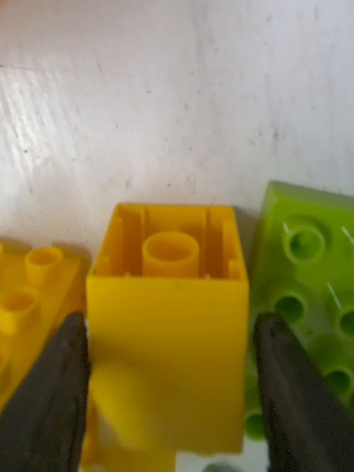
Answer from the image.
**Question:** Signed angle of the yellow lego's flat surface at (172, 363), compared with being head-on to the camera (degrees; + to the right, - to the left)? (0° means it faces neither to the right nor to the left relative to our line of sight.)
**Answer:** -2

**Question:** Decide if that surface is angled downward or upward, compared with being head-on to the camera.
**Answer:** Down.

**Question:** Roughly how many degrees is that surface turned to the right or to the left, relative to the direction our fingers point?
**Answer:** Left by 3°.

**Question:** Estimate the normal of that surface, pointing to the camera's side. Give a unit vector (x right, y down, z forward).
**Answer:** (-0.01, 0.45, -0.89)

